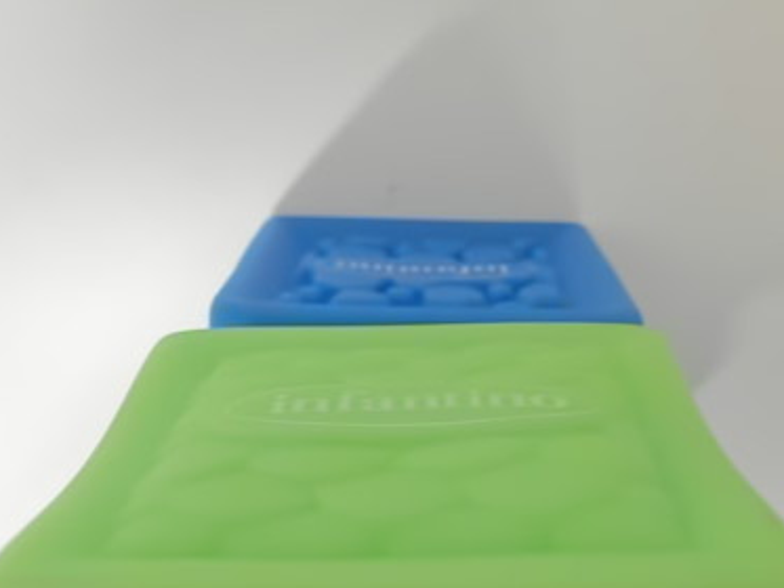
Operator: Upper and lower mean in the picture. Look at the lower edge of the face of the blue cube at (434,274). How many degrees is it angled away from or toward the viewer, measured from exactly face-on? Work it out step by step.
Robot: Normal (right, down, forward): [0.02, -0.96, -0.29]
Result: 74 degrees toward
